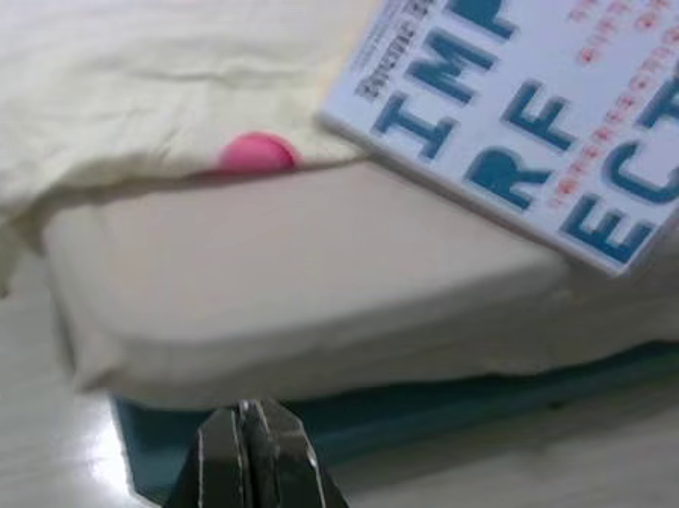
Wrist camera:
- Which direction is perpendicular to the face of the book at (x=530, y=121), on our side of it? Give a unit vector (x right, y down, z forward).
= [-0.06, -0.06, -1.00]
